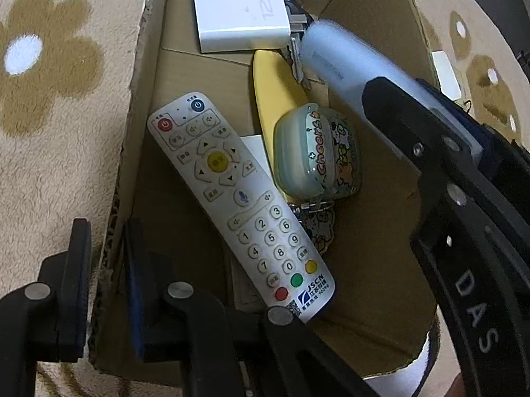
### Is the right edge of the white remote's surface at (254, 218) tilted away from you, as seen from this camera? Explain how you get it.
Normal (right, down, forward): [0.39, -0.20, -0.90]
Result: yes

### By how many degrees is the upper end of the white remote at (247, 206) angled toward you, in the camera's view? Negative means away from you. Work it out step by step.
Ends: upper (169, 99); lower (314, 318)
Axis, lower to upper (right, down, forward): [-0.57, -0.82, -0.07]
Result: 4

